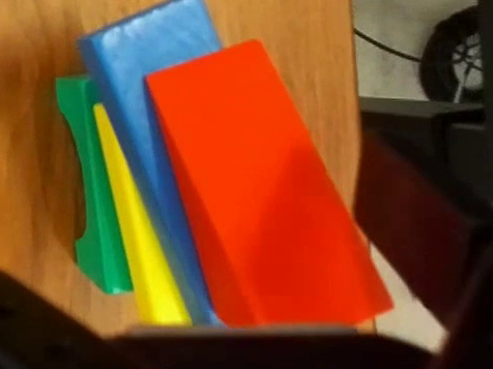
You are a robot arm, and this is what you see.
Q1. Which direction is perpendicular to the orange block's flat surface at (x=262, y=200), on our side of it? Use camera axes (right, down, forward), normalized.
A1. (0.24, -0.18, -0.95)

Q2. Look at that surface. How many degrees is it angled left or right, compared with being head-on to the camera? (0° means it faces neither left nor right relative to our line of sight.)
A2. 15 deg right

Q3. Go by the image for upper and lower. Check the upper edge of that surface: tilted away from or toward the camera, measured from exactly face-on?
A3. Away

